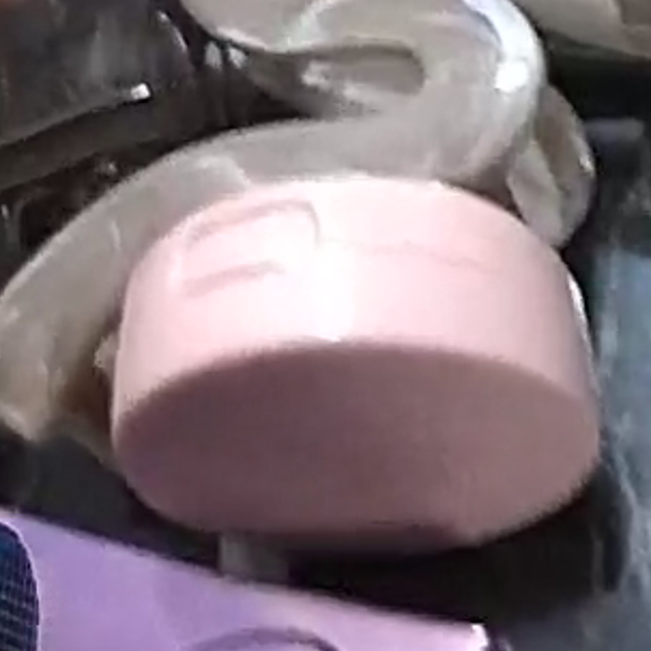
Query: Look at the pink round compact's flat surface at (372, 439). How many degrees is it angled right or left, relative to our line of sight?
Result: 3 deg right
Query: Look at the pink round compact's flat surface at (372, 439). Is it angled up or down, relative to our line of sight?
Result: Down
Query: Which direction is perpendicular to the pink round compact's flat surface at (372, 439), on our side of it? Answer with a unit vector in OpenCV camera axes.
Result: x=0.00, y=0.83, z=-0.56
